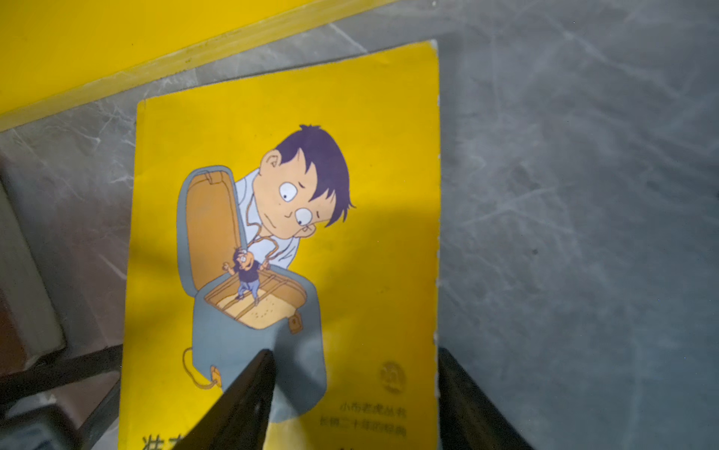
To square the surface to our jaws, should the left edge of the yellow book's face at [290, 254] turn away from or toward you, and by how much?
turn it toward me by 17°

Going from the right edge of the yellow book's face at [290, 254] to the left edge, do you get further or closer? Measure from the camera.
further

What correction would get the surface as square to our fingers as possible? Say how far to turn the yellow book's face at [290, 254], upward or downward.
turn it downward by 31°

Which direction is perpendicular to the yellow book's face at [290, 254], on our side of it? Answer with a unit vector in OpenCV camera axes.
x=-0.25, y=-0.05, z=-0.97

